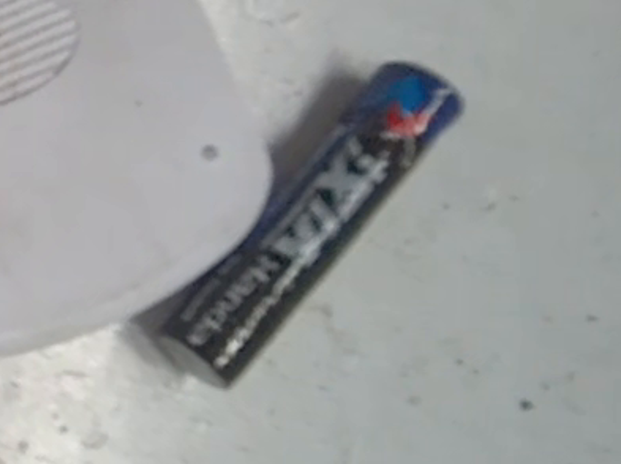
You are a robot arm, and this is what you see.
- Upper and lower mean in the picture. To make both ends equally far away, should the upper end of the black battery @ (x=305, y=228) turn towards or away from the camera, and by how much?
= Turn it towards the camera by 22 degrees.
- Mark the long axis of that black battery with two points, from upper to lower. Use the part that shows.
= (x=437, y=74) and (x=186, y=367)
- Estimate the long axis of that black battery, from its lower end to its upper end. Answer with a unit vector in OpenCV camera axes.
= x=0.56, y=-0.74, z=0.36
